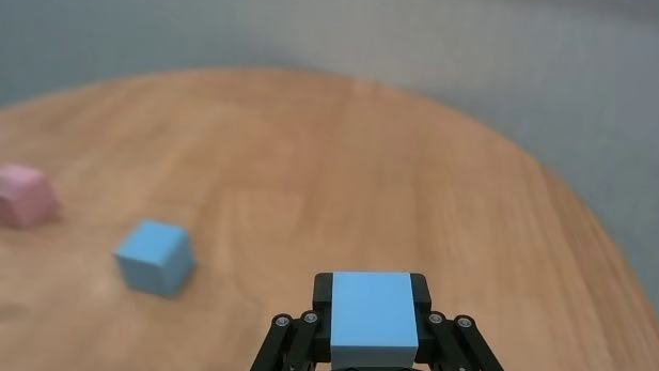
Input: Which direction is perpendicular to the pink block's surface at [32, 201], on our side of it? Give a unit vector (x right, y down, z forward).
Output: x=0.94, y=0.22, z=-0.24
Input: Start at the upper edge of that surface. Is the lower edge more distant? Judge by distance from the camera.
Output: yes
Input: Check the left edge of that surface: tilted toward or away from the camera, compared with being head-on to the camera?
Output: toward the camera
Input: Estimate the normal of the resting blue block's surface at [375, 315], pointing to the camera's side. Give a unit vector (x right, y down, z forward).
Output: x=-0.01, y=-0.73, z=-0.68
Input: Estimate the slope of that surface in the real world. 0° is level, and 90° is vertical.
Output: 6 deg
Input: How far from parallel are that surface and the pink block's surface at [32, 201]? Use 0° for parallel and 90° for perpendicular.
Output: 90 deg
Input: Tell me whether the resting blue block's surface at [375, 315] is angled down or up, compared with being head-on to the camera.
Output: up
